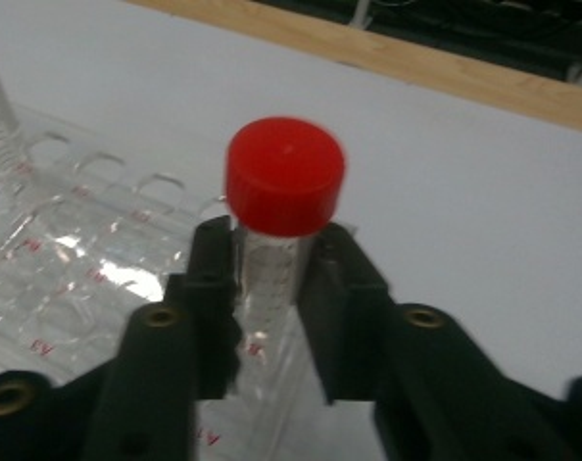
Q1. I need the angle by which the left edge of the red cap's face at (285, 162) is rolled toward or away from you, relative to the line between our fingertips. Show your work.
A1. Normal (right, down, forward): [0.09, -0.55, -0.83]
Line between the fingertips: [0.99, 0.01, 0.16]
Result: away by 3 deg

